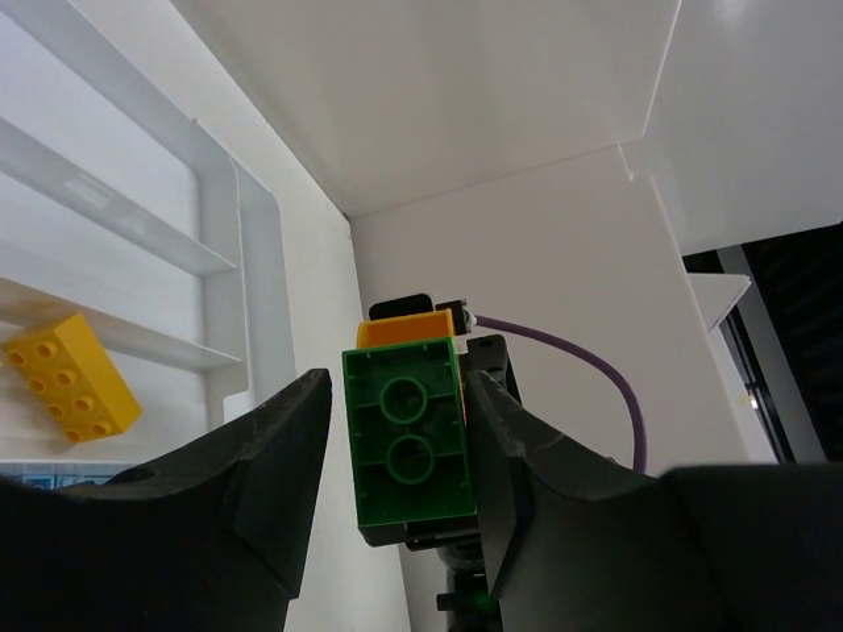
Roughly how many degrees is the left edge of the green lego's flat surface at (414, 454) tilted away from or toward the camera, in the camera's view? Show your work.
Normal (right, down, forward): [-0.21, -0.22, -0.95]
Result: Away by 13 deg

